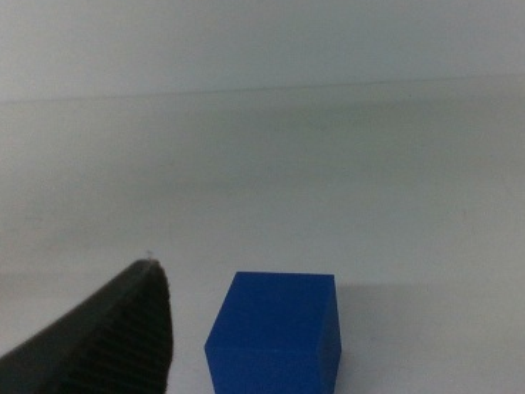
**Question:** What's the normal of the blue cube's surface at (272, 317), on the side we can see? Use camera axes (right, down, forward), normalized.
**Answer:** (-0.14, -0.83, -0.54)

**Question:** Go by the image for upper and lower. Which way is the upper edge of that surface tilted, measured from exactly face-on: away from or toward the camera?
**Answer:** away

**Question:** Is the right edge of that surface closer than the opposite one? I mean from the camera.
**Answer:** yes

